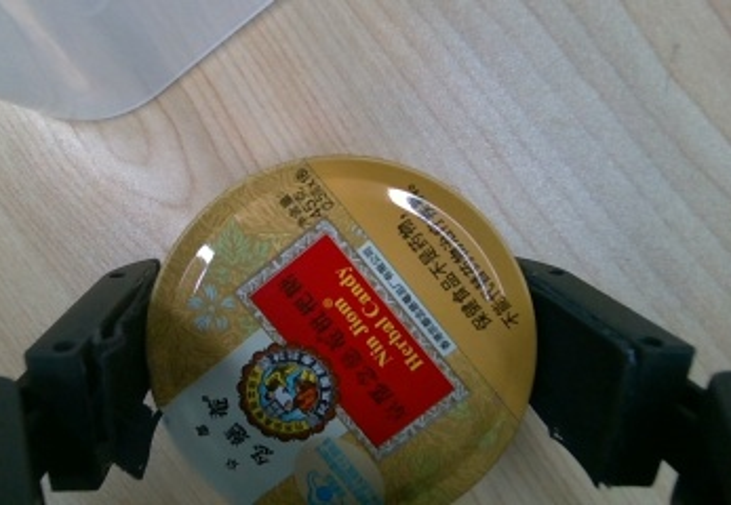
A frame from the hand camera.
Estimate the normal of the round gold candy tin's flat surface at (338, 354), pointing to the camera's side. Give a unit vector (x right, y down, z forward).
(0.14, 0.07, -0.99)
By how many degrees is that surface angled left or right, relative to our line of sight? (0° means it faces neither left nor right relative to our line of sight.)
right by 5 deg
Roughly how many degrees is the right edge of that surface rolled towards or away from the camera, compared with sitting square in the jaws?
towards the camera by 2 deg
